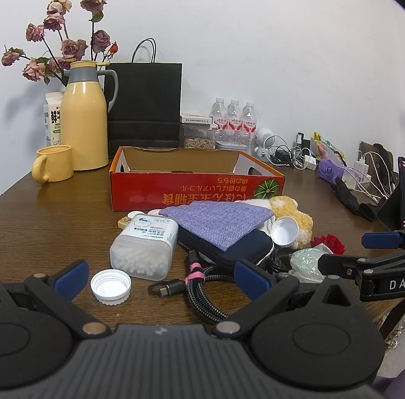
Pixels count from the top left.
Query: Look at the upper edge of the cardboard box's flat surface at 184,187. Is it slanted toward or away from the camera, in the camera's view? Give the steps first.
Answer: Normal (right, down, forward): x=0.25, y=0.44, z=-0.86
Result: Toward.
